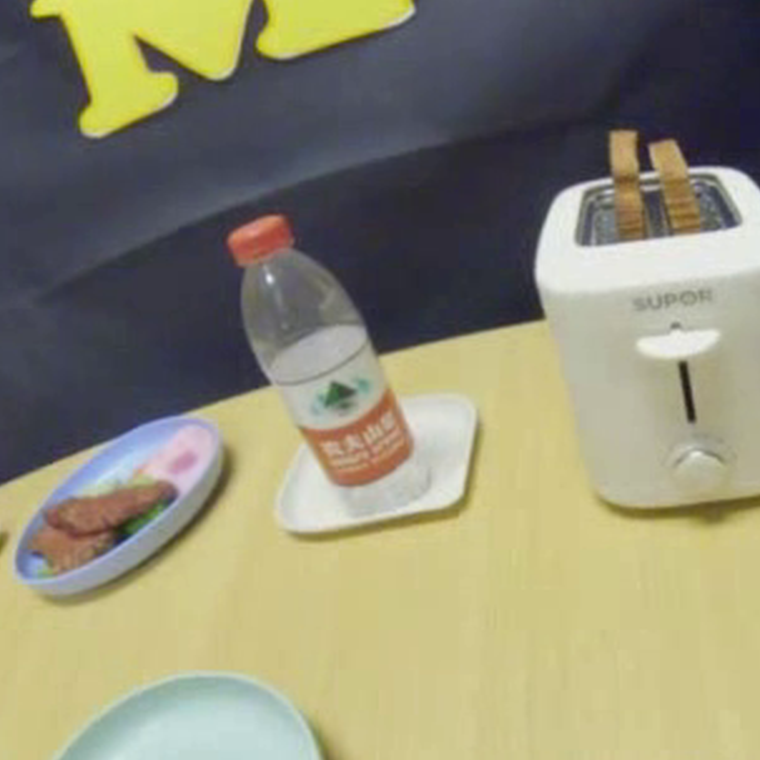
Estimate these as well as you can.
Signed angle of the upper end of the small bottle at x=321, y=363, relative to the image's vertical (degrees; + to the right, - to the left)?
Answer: -28
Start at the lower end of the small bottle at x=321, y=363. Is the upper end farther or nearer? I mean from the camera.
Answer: Nearer
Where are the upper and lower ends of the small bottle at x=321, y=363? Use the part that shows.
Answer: x=251, y=222 and x=399, y=507
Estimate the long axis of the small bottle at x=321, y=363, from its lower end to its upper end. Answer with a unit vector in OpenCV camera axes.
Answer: (-0.38, -0.85, -0.36)
